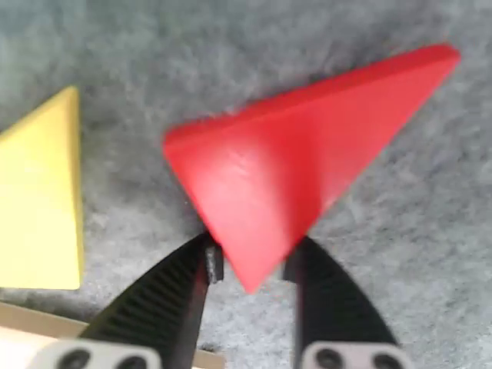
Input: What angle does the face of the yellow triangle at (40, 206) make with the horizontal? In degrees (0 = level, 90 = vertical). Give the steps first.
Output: Normal (right, down, forward): (0.07, 0.64, -0.76)
Up: (0.09, 0.65, -0.75)
Result: 1 degree
